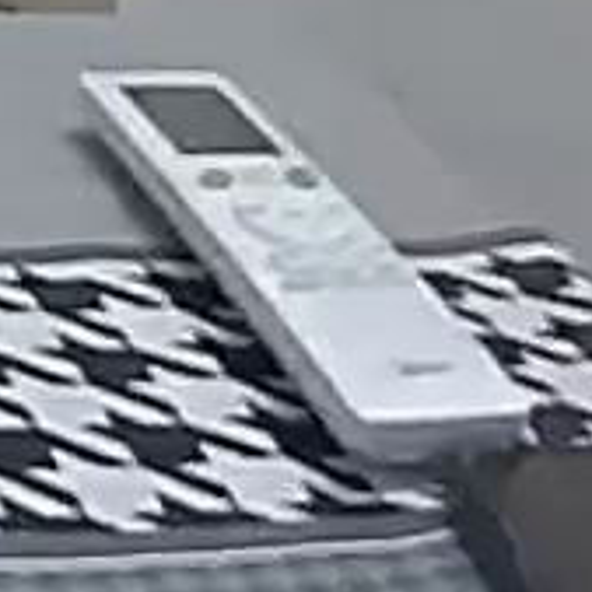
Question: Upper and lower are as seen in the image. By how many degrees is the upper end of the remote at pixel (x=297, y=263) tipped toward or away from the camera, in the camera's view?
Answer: away from the camera by 51 degrees

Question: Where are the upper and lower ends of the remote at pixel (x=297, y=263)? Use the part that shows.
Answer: (x=102, y=54) and (x=481, y=478)

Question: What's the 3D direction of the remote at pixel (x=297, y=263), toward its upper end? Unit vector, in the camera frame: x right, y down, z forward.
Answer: x=-0.45, y=-0.46, z=0.76

